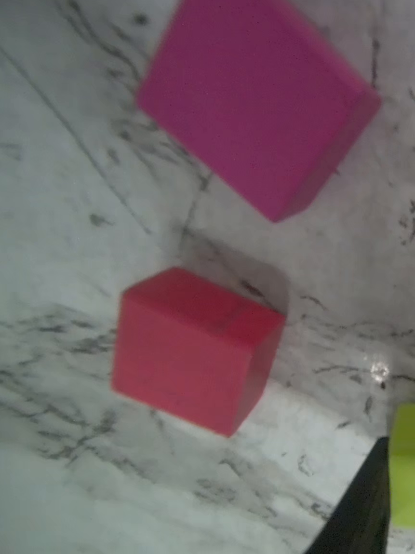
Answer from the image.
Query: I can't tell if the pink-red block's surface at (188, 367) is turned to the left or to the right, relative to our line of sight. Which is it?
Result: Left.
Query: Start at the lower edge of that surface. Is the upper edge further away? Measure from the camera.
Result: No.
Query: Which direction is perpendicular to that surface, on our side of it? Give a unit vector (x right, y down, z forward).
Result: x=-0.59, y=0.39, z=-0.71
